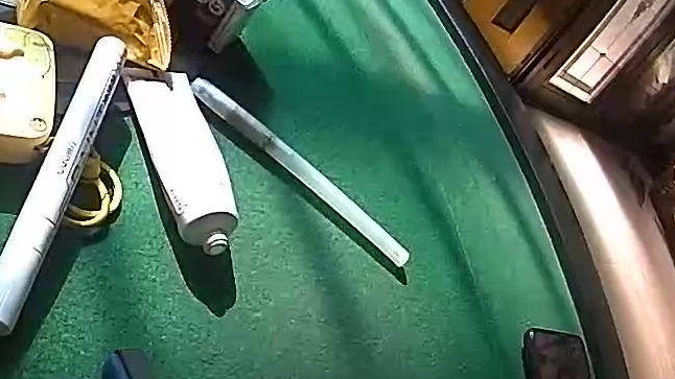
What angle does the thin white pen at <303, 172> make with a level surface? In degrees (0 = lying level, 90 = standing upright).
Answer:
1 deg
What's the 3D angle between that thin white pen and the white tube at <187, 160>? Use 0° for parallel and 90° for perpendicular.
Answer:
50 deg
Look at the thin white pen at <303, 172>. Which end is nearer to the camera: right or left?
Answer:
the left end
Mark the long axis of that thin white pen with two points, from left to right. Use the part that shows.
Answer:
<192, 82> and <408, 268>
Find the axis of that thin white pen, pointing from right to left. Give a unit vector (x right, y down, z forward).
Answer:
(-0.75, -0.63, -0.21)
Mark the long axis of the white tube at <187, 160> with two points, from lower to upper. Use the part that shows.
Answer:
<219, 253> and <151, 67>
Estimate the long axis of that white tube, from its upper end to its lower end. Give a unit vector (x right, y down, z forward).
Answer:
(0.40, 0.74, -0.55)
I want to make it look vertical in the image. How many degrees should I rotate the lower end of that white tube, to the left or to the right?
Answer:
turn it to the left by 20 deg
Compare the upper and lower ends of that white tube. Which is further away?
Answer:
the upper end
